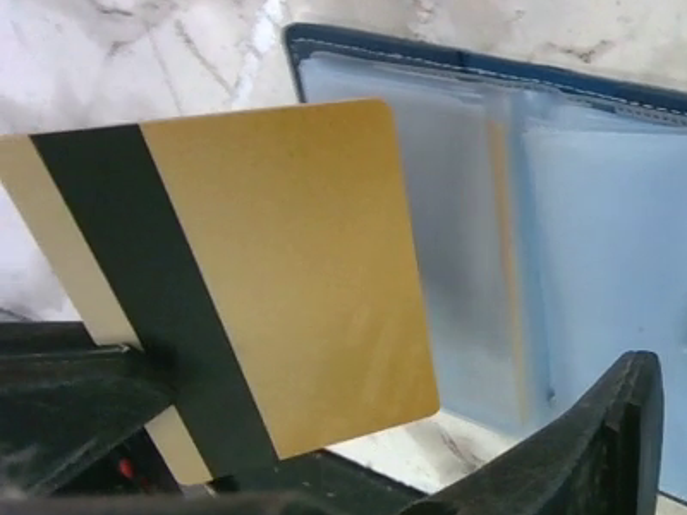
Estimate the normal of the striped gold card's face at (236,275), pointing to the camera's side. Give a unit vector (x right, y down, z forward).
[0.03, 0.40, -0.91]
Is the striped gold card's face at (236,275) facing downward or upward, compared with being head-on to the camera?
down
